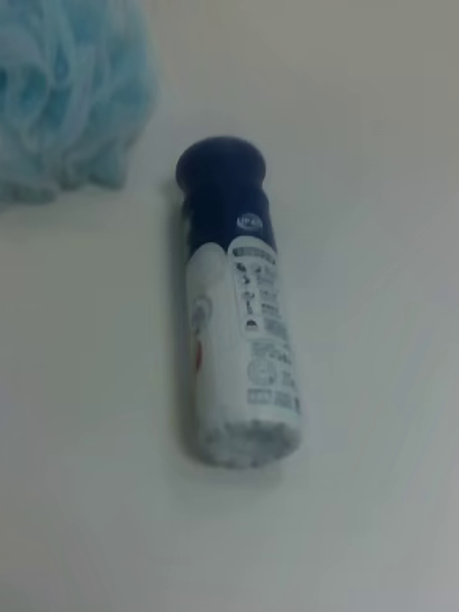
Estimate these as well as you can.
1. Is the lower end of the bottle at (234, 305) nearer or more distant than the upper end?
Nearer.
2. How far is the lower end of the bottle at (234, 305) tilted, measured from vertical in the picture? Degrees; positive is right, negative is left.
6
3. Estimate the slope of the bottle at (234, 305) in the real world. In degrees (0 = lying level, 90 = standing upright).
1 degree.
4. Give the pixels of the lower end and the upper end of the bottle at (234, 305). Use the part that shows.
(252, 467) and (216, 137)
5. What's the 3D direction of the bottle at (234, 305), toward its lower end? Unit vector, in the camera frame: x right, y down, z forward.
(0.08, 0.80, -0.60)
